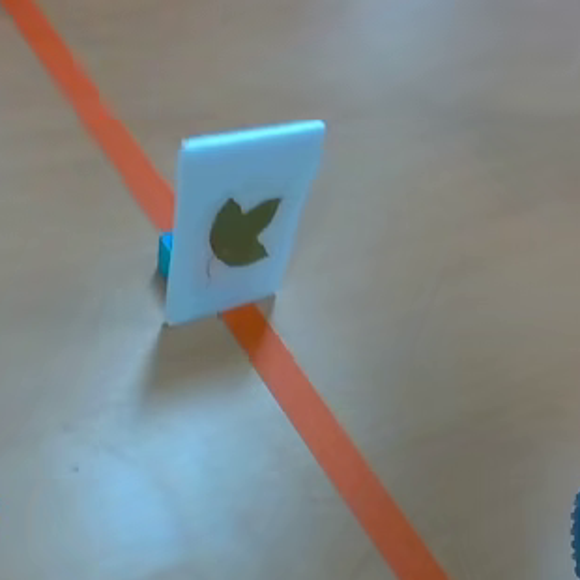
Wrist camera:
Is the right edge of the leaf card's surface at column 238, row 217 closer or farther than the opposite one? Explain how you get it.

Normal (right, down, forward): (0.52, 0.63, -0.57)
Result: Farther.

